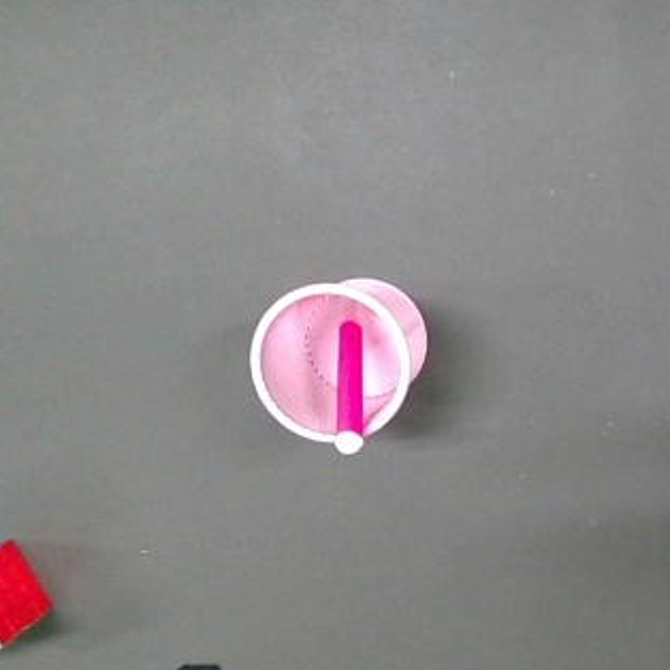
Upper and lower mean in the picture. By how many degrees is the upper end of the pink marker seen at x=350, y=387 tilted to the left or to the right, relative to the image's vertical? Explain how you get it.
Ends: upper x=351, y=321; lower x=350, y=453
Result: 0°.
